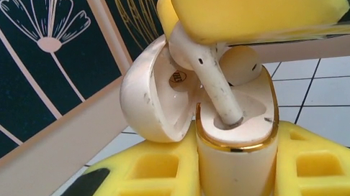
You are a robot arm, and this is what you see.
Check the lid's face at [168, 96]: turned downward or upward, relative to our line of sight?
Up.
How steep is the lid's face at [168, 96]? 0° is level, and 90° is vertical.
83°.
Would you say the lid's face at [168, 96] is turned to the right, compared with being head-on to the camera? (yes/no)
Yes.
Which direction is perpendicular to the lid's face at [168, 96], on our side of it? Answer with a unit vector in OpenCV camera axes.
[0.79, -0.23, -0.57]
